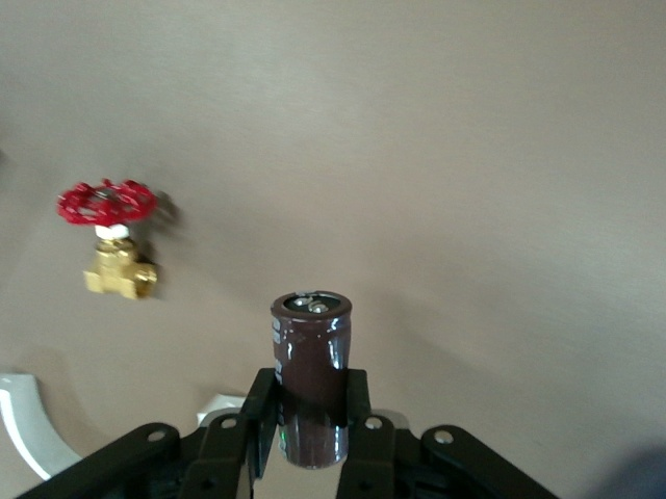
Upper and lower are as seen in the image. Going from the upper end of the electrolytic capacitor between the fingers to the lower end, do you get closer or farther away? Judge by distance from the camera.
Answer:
Farther away.
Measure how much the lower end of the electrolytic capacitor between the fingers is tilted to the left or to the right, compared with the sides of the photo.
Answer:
To the right by 3 degrees.
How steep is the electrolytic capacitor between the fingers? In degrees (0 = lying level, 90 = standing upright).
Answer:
0 degrees.
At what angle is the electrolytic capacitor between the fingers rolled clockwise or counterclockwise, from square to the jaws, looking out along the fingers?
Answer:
0 degrees.
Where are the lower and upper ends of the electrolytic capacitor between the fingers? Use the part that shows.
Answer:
315,467 and 307,291
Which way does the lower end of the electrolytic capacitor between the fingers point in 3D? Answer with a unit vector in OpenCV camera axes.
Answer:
[0.03, 0.98, 0.18]
